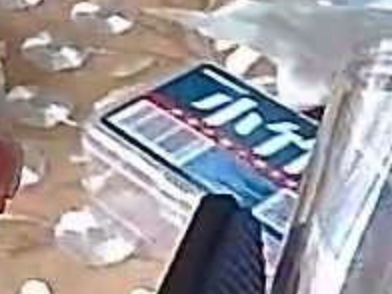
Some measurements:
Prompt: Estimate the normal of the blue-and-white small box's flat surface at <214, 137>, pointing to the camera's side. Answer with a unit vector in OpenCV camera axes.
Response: x=0.00, y=-0.78, z=-0.62

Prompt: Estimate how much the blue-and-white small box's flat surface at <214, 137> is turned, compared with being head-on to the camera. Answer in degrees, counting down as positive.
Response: -52

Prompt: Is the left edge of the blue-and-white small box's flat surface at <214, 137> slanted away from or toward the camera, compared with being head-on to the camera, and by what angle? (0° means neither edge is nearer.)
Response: 1 degree toward the camera

